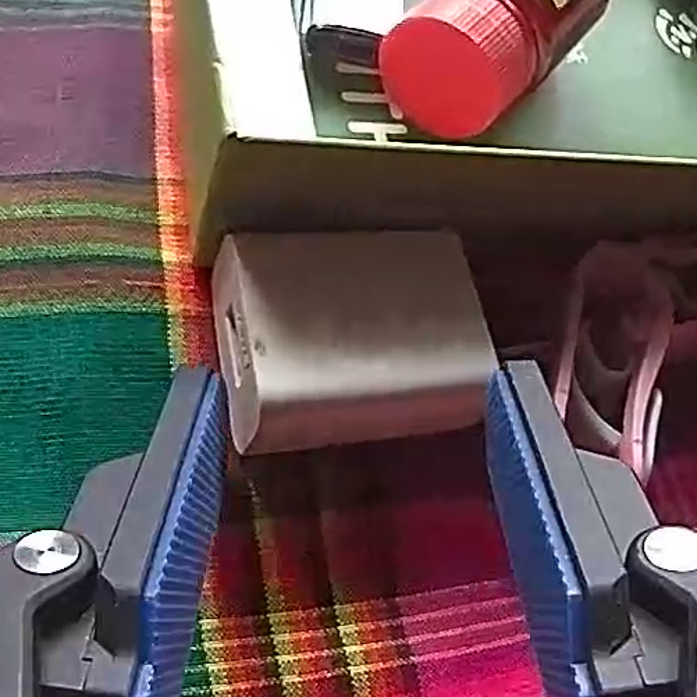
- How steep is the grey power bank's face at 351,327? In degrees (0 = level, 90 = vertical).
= 1°
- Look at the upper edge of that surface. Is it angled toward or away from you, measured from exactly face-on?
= away
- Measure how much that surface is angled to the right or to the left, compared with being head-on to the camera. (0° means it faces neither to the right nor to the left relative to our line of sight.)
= right by 19°
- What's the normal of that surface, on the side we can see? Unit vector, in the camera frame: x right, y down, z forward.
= (0.29, -0.42, -0.86)
